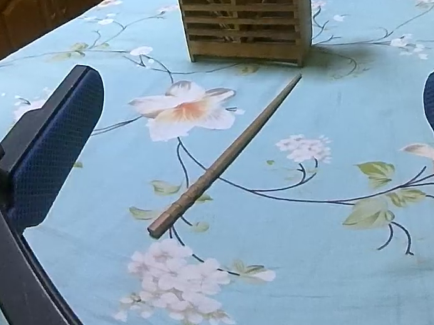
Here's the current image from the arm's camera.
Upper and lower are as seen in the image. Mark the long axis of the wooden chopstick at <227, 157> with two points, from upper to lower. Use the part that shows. <300, 73> and <150, 235>
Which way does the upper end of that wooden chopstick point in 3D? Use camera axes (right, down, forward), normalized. x=0.54, y=-0.60, z=0.58
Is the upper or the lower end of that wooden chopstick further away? The upper end
